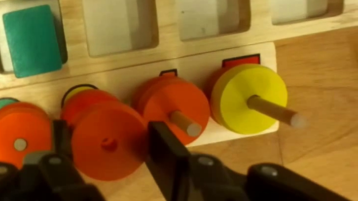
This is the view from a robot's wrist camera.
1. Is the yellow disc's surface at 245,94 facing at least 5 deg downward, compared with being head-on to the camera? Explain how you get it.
Normal (right, down, forward): [0.36, 0.22, -0.91]
Result: Yes.
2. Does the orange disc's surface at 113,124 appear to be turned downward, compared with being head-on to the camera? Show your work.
Normal (right, down, forward): [0.32, 0.15, -0.94]
Result: Yes.
